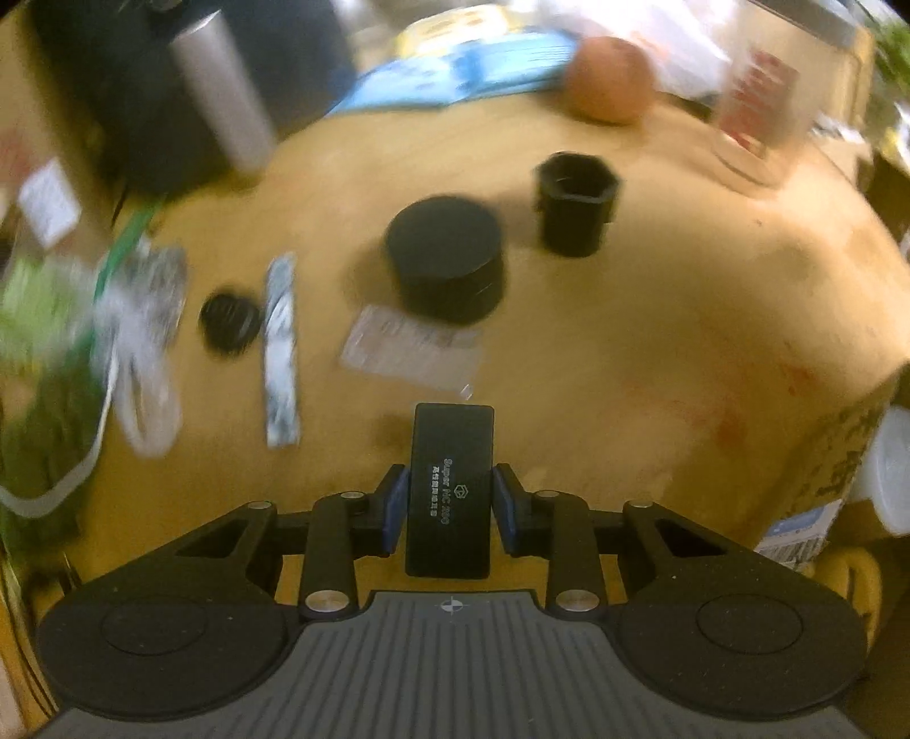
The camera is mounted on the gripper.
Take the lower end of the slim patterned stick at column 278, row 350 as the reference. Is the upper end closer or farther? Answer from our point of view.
farther
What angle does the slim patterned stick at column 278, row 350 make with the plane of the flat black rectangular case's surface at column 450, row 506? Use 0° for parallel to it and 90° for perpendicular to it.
3 deg
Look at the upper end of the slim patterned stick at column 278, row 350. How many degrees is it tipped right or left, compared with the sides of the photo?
left by 1 deg
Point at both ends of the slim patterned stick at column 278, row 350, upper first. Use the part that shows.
column 280, row 254 and column 283, row 446
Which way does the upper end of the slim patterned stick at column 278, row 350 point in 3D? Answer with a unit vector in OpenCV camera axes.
[-0.22, -0.87, 0.44]
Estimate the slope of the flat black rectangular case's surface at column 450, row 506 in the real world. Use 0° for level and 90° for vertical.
4 deg
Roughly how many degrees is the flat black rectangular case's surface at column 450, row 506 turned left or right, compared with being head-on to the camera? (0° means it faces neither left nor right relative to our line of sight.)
left by 4 deg
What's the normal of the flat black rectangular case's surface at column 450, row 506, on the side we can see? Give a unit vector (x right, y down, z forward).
[-0.06, -0.39, -0.92]
